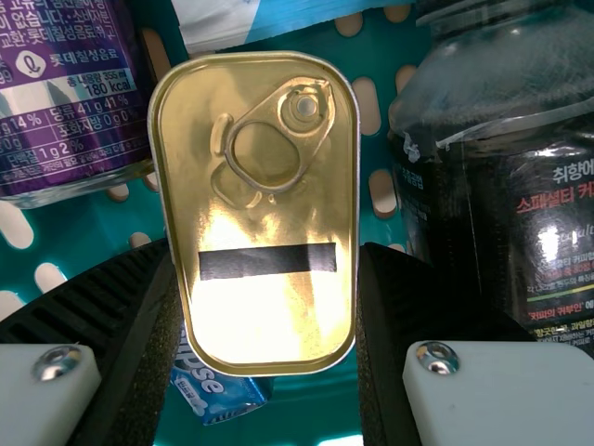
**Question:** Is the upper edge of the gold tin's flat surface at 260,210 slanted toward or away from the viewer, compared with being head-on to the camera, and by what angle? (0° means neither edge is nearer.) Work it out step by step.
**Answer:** Normal (right, down, forward): [0.02, 0.31, -0.95]
Result: toward the viewer by 16°

